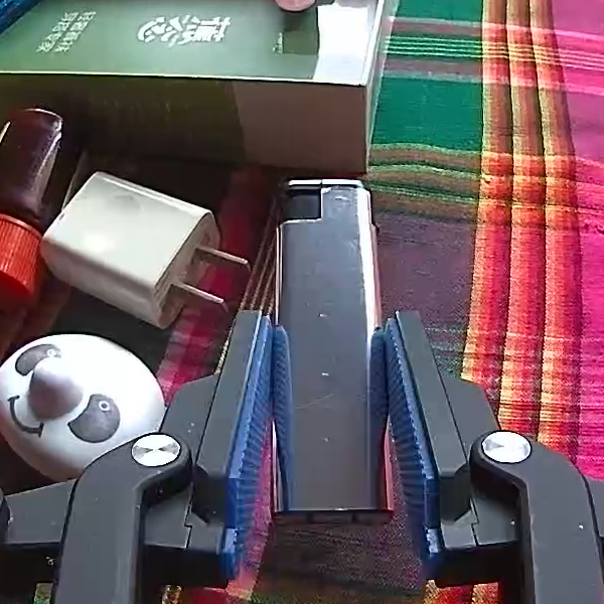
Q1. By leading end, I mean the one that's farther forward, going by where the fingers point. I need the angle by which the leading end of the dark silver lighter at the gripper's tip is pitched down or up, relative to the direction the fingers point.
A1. up by 35 degrees

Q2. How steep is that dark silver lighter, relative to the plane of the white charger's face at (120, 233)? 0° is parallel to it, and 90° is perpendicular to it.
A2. 1 degree

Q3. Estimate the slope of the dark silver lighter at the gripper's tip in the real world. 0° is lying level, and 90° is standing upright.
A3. 3 degrees

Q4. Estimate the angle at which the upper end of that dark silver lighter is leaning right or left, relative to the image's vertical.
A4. left by 3 degrees

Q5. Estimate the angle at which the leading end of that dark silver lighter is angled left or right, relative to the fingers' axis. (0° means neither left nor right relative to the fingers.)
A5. left by 3 degrees

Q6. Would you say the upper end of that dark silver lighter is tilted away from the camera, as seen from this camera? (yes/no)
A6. yes

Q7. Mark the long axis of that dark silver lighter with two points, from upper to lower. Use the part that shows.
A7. (316, 180) and (335, 520)

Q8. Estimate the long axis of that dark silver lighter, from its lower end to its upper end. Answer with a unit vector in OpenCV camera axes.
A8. (-0.03, -0.88, 0.47)

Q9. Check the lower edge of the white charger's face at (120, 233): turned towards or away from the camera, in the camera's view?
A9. towards the camera

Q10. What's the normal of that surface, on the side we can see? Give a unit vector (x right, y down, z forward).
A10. (-0.07, -0.49, -0.87)

